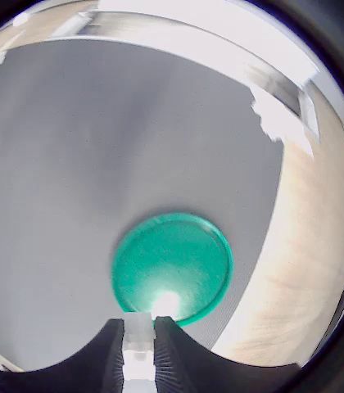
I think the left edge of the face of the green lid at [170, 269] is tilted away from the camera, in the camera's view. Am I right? No.
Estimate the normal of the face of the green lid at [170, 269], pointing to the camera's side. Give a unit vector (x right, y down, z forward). x=0.16, y=-0.05, z=-0.99
